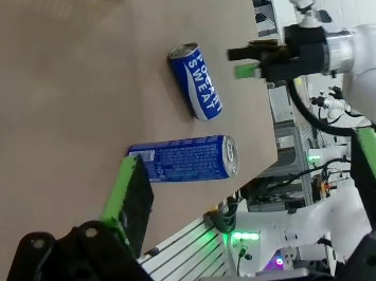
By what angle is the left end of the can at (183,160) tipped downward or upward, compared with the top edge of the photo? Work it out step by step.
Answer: Ends: left (129,161); right (238,157)
Result: 2° down.
